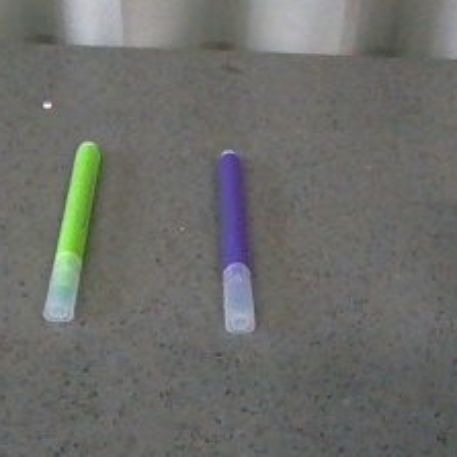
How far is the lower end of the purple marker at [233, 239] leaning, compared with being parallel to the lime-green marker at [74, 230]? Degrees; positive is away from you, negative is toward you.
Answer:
-1
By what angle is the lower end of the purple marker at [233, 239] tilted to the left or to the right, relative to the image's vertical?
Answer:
right by 3 degrees
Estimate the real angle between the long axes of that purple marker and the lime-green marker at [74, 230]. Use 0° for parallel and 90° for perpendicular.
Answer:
2 degrees
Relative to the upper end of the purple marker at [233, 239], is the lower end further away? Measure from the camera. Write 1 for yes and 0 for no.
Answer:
0
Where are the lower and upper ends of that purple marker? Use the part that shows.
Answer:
[239, 333] and [229, 150]
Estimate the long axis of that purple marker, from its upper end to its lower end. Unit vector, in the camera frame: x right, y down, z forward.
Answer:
x=0.03, y=0.70, z=-0.71
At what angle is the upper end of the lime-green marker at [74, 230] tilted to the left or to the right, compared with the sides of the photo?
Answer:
right by 11 degrees
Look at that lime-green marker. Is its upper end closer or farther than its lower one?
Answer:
farther
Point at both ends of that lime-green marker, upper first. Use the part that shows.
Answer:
[90, 142] and [56, 322]
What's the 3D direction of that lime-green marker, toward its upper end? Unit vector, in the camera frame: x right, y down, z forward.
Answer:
x=-0.01, y=-0.72, z=0.70
